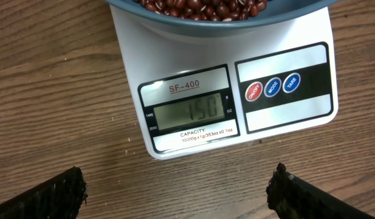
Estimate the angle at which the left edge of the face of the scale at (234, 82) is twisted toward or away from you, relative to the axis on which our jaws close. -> 0 degrees
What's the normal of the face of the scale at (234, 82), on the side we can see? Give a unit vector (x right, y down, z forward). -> (0.03, 0.16, -0.99)
